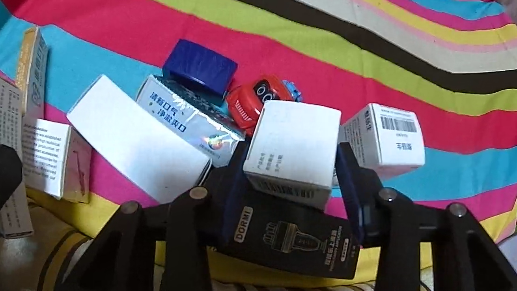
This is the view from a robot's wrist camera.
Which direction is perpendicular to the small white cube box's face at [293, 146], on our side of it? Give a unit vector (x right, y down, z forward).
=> [-0.16, -0.41, -0.90]
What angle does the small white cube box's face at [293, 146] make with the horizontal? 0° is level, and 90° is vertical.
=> 25 degrees
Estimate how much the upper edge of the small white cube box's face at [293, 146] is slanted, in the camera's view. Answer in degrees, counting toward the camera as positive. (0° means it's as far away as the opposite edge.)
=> -24
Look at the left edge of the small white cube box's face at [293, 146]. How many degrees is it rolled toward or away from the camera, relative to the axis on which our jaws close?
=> away from the camera by 2 degrees
